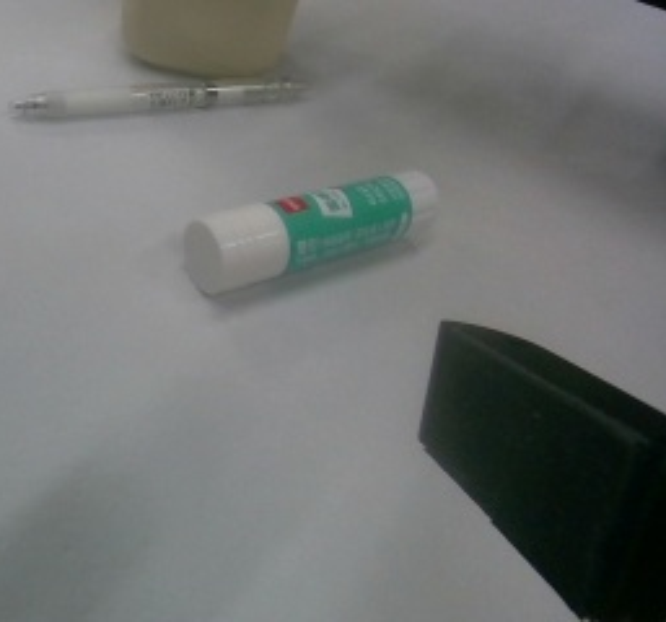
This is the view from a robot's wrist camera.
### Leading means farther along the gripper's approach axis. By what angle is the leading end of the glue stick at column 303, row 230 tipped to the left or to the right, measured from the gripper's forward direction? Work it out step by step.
Ends: right column 437, row 192; left column 185, row 263
Axis, left to right (right, down, forward): x=0.73, y=-0.27, z=0.63
Fingers: x=-0.34, y=-0.30, z=0.89
Result: 66° right

